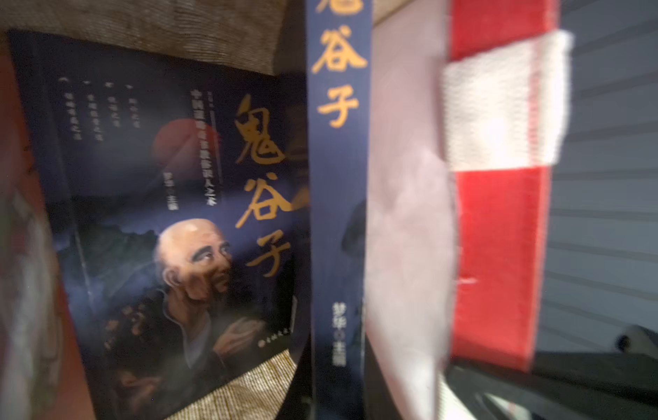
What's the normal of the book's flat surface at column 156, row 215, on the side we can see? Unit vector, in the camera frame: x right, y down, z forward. [0.49, 0.11, -0.87]
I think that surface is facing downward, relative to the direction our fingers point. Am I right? No.
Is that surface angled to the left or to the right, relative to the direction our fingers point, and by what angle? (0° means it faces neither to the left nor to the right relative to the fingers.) Right by 32 degrees.
